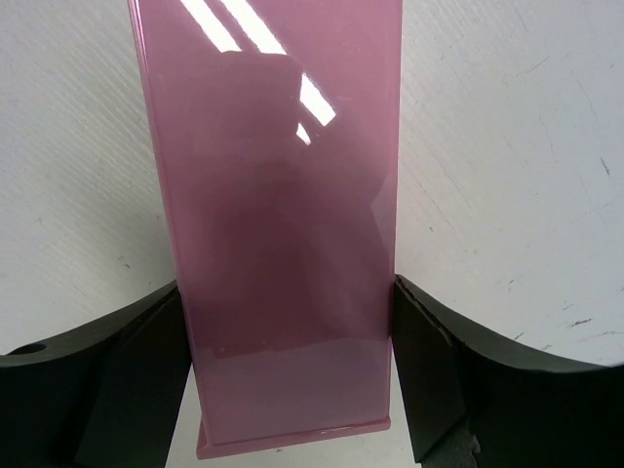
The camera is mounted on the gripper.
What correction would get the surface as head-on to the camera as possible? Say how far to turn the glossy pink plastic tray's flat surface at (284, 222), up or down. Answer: turn it 16° up
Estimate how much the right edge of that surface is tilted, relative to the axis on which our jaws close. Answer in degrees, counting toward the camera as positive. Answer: -9
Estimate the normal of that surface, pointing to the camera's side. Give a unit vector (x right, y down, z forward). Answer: [0.15, 0.31, -0.94]
